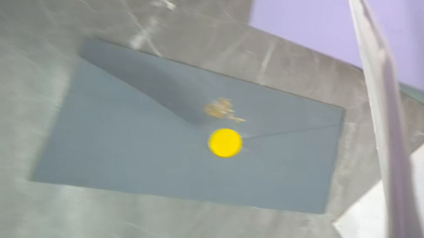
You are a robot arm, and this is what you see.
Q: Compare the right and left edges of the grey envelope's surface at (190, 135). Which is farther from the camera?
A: left
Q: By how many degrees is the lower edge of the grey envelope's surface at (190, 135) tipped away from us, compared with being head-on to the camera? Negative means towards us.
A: -7
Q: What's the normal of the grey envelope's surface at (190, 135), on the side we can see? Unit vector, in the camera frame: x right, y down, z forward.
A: (-0.09, -0.16, -0.98)
